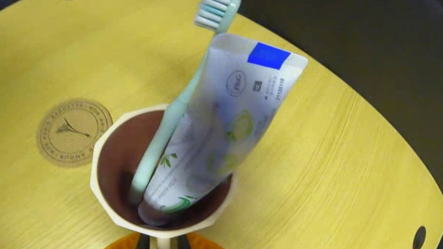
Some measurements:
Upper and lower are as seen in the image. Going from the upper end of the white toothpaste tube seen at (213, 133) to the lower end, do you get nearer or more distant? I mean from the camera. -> more distant
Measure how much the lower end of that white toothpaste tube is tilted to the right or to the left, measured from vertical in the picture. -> 34° left
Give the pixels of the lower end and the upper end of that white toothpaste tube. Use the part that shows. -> (148, 222) and (271, 40)
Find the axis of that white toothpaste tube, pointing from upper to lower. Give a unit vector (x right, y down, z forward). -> [-0.45, 0.76, 0.46]
